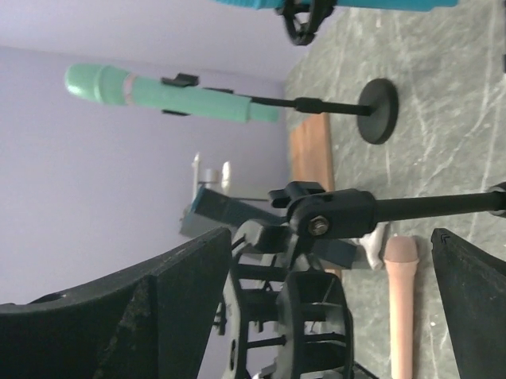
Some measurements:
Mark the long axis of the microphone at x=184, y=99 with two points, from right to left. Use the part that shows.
x=278, y=116 and x=64, y=78

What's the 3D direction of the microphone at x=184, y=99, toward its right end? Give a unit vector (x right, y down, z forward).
[0.99, 0.14, -0.06]

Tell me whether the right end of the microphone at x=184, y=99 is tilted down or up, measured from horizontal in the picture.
down

